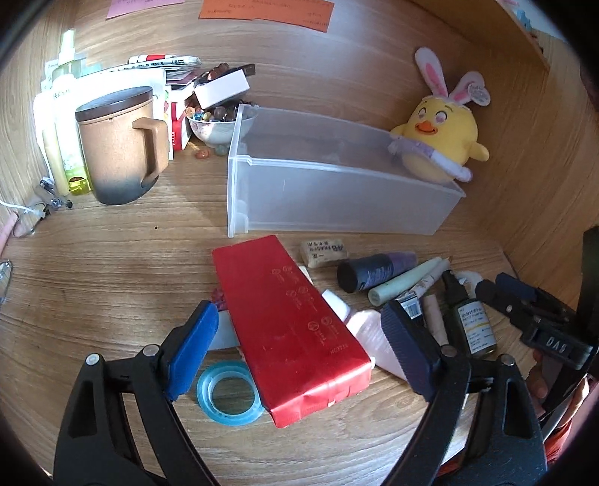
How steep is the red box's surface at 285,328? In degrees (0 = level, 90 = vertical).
15 degrees.
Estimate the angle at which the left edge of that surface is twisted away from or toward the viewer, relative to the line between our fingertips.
0 degrees.
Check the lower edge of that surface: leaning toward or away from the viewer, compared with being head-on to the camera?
Toward.
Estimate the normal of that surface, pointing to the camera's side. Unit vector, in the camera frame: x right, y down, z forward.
(0.01, -0.81, -0.58)
